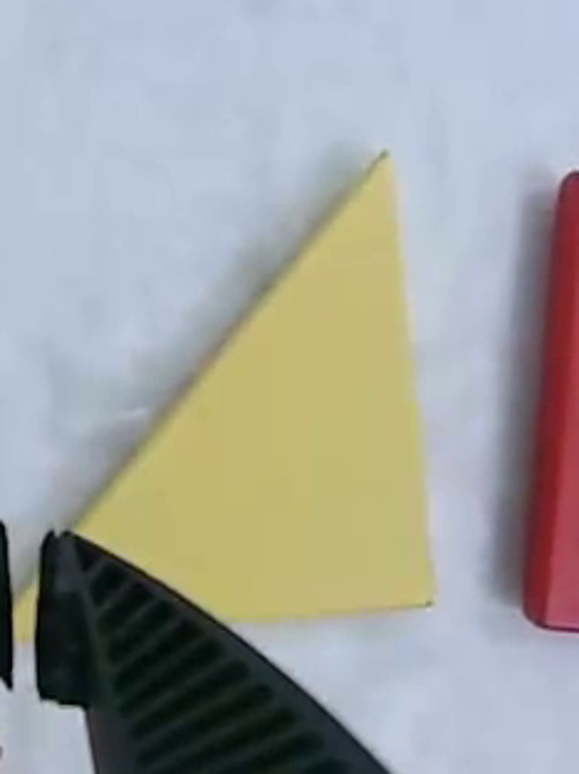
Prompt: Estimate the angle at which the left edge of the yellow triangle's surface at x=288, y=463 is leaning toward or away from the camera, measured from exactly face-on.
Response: 6 degrees toward the camera

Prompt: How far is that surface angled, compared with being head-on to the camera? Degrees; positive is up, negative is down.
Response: -6

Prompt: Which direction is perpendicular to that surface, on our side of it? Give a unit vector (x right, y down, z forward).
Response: x=0.10, y=0.04, z=-0.99

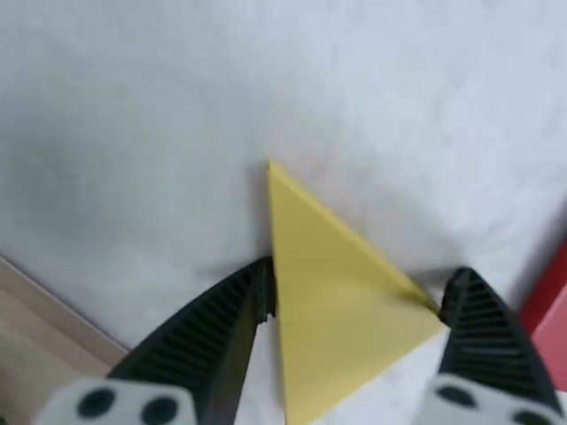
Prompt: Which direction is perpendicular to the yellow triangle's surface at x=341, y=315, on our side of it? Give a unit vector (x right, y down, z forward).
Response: x=-0.06, y=0.42, z=-0.91

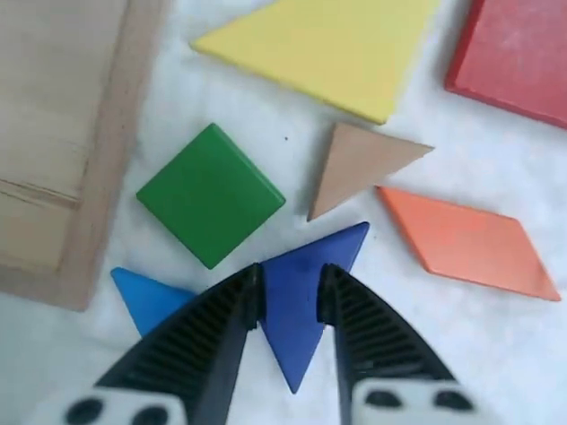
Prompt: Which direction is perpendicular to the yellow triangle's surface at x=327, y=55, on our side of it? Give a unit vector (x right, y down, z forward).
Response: x=0.02, y=0.13, z=-0.99

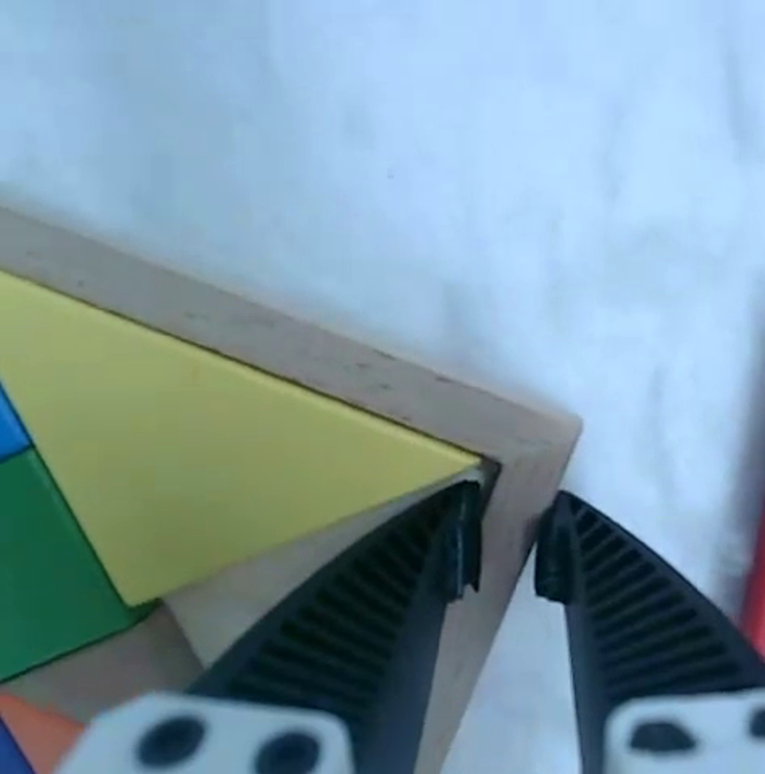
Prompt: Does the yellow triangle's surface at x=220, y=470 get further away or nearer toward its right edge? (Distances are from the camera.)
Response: Nearer

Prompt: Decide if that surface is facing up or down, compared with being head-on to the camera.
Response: Down

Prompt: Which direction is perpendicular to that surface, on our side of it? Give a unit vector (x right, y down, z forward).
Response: x=-0.19, y=0.29, z=-0.94

